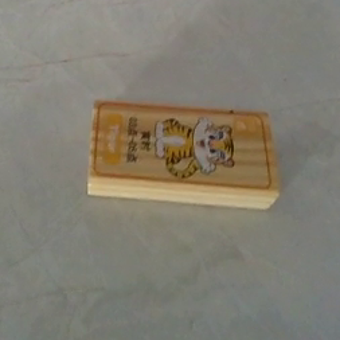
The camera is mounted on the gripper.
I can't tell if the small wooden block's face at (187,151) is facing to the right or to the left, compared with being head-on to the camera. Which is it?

To the right

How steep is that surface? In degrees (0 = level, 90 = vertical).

1°

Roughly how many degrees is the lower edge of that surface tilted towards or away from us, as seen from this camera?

Towards us by 25°

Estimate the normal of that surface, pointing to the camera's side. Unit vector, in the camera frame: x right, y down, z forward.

[0.13, -0.39, -0.91]

